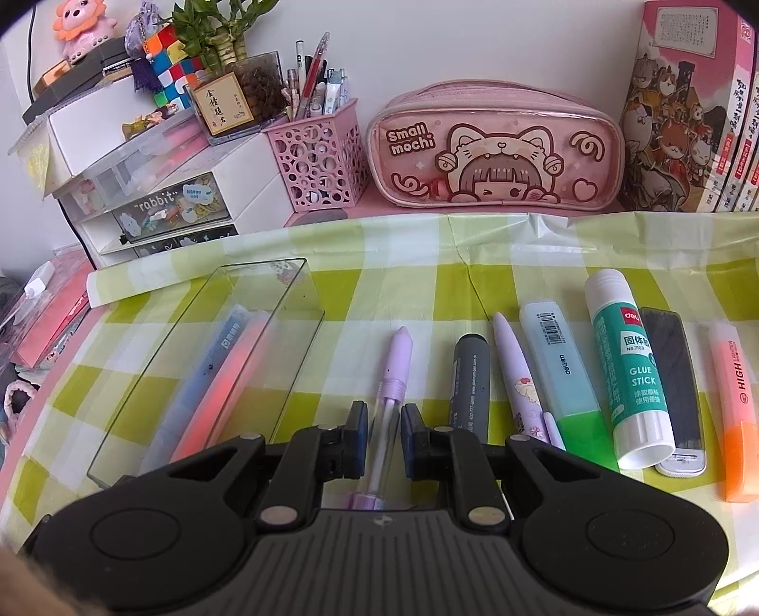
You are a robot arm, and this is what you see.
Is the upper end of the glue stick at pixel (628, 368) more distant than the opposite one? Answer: yes
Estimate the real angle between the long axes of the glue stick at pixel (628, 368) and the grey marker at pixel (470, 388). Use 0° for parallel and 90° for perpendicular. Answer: 8°
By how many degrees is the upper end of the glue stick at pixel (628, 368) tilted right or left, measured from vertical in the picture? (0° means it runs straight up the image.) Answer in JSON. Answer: {"direction": "left", "degrees": 13}
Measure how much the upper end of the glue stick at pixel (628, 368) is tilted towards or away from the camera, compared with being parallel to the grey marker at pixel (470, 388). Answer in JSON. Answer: {"direction": "towards", "degrees": 5}
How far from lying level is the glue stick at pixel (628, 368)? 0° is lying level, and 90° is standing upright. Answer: 0°
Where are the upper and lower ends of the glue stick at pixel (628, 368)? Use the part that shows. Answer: (598, 270) and (646, 468)
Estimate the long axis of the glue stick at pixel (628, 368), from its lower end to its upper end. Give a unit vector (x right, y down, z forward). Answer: x=0.21, y=-0.70, z=0.68
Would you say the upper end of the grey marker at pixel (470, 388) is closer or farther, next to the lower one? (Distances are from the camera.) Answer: farther
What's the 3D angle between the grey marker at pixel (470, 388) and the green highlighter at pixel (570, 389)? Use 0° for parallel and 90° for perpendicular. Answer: 14°
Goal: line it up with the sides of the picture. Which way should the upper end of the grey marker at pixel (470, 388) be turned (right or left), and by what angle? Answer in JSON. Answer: {"turn": "left", "degrees": 2}
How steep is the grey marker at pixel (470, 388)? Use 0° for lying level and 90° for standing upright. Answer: 8°
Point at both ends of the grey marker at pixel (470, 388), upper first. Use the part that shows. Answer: (471, 333) and (467, 442)
